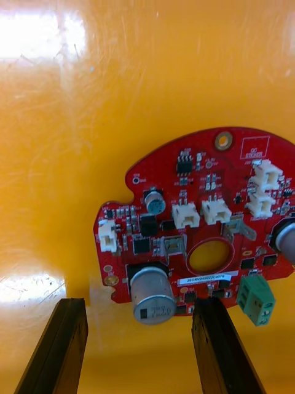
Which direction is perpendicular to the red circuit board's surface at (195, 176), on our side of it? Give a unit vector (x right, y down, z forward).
x=0.16, y=0.48, z=-0.86

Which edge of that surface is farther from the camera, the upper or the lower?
Lower

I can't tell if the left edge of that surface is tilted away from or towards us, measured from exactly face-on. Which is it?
Towards

